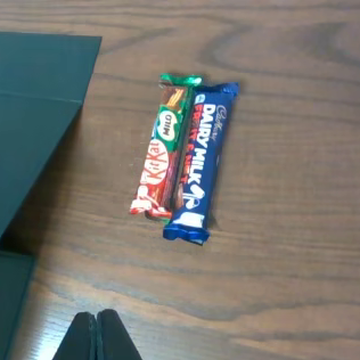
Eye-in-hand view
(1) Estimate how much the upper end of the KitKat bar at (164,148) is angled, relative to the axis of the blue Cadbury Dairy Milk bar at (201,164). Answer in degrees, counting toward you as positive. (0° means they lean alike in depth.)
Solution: 1
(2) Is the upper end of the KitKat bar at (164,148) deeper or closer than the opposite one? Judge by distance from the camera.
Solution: deeper
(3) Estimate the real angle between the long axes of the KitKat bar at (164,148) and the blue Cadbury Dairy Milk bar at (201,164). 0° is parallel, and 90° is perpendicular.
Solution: 2°
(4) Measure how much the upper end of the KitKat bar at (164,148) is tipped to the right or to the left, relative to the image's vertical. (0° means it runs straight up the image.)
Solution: to the right by 12°
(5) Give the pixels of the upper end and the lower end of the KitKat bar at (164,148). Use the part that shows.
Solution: (180,73) and (149,217)
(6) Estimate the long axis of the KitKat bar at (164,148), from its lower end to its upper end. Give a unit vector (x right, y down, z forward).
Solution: [0.19, -0.96, 0.22]
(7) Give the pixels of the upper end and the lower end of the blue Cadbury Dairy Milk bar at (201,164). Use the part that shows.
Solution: (216,81) and (186,243)
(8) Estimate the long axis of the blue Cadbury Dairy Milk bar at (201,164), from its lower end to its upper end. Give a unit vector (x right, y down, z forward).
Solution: [0.18, -0.95, 0.24]
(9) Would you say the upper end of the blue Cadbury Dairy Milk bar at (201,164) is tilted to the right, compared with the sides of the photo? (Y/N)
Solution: Y
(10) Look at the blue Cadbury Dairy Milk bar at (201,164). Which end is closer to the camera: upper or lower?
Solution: the lower end
